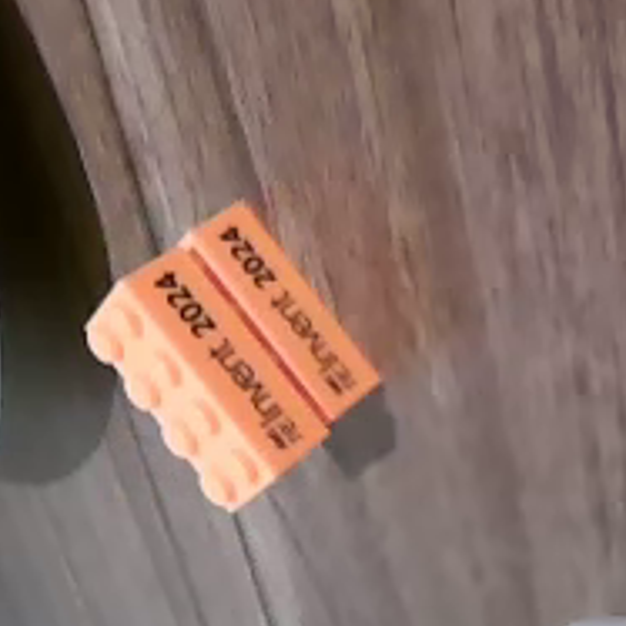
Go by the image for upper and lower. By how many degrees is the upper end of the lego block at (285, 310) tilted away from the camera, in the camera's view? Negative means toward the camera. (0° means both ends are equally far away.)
5
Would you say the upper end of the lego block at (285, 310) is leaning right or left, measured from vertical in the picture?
Left
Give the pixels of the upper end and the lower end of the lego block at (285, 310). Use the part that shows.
(212, 217) and (356, 401)
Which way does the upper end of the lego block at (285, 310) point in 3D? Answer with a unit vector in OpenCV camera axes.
(-0.61, -0.79, 0.08)
